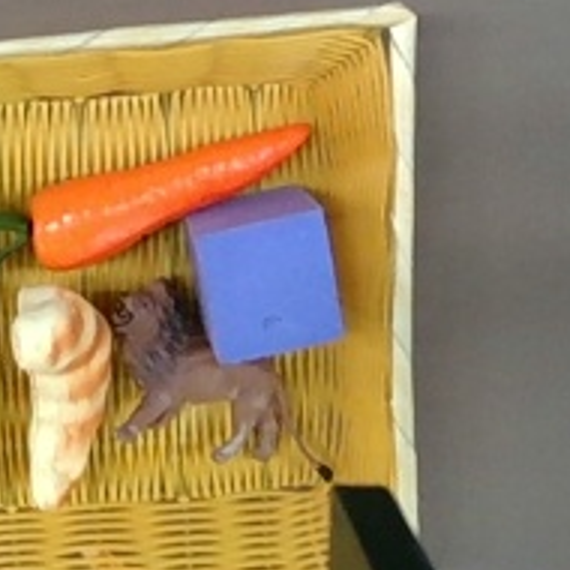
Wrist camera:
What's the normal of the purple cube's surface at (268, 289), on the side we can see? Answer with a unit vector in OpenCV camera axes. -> [0.08, 0.24, -0.97]
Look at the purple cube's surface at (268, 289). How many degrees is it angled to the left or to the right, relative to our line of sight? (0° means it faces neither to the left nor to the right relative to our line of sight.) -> 4° to the right
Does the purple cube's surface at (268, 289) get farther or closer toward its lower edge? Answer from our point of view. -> Farther
